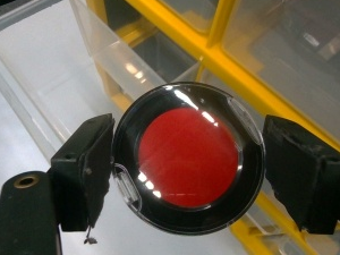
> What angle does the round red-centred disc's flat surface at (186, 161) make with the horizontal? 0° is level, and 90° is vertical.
8 degrees
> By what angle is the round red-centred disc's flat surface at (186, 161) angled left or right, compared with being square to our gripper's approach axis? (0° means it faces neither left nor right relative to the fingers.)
2 degrees left
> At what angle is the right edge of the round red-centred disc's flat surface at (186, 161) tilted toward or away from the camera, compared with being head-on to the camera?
4 degrees away
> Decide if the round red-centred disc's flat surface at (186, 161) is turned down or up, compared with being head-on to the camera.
up
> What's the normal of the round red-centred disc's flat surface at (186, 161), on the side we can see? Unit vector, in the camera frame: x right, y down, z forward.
x=0.00, y=-0.30, z=-0.96
